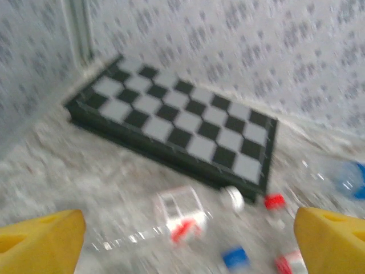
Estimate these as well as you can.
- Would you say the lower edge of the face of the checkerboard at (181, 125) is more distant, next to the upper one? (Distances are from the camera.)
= Nope
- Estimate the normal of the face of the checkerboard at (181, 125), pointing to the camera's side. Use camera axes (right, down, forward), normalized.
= [0.18, -0.59, -0.79]
